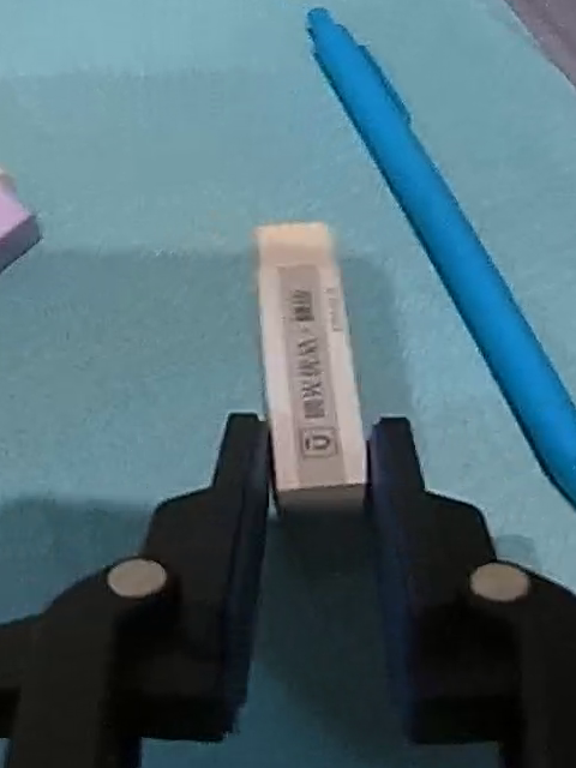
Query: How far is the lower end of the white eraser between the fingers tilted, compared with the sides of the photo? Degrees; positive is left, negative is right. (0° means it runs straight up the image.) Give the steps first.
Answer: Ends: lower (326, 515); upper (292, 221)
Result: -7
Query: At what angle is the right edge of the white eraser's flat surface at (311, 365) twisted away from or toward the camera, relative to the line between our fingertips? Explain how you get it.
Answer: Normal (right, down, forward): [-0.03, -0.39, -0.92]
Line between the fingertips: [1.00, 0.01, -0.04]
Result: 0 deg
